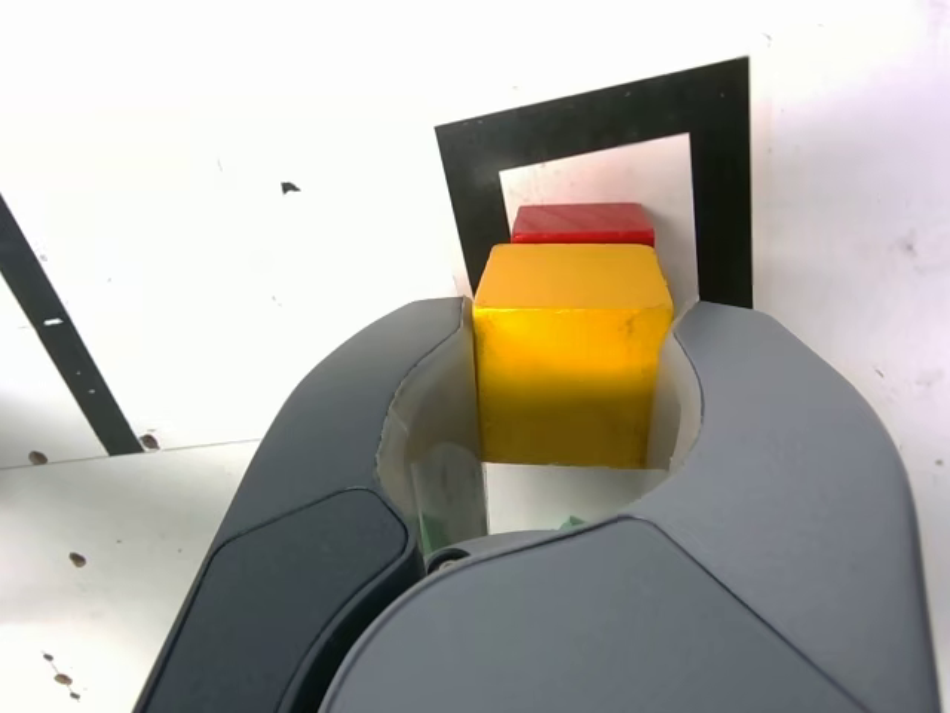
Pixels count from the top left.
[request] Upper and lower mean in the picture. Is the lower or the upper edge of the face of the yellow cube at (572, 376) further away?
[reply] the lower edge
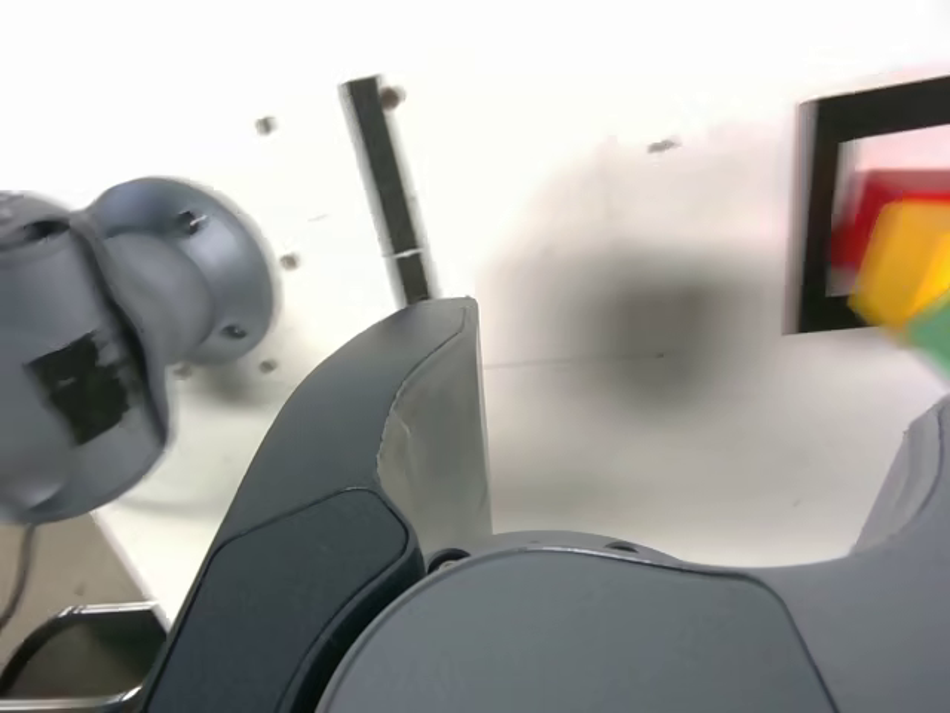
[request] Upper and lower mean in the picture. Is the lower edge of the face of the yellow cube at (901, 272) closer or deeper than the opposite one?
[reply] closer
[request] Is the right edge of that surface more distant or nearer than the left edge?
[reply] nearer
